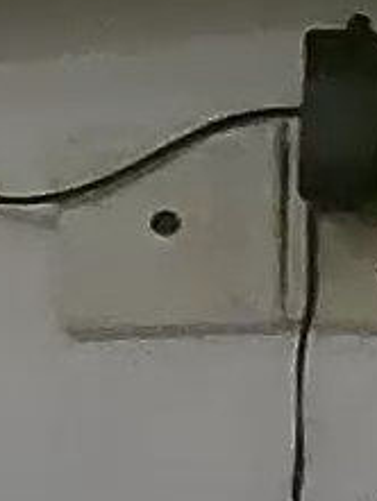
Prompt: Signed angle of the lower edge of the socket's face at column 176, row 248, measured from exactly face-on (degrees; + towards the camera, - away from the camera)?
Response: 2

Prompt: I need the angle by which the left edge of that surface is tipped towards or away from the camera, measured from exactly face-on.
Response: 14 deg away

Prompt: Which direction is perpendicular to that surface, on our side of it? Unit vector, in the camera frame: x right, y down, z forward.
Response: (-0.24, -0.04, -0.97)

